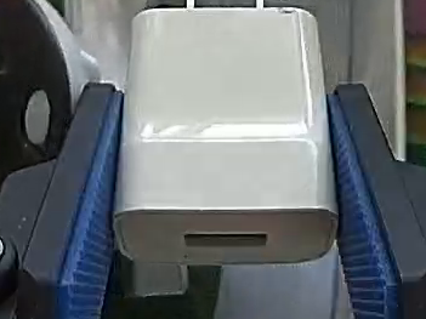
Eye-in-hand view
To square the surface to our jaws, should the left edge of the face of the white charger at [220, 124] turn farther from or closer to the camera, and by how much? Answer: Turn it closer to the camera by 1°
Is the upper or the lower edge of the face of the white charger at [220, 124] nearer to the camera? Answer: The lower edge
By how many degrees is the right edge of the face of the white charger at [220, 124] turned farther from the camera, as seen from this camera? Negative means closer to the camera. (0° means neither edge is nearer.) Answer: 0
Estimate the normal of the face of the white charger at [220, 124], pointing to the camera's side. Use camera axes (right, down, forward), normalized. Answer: (-0.01, -0.42, -0.91)
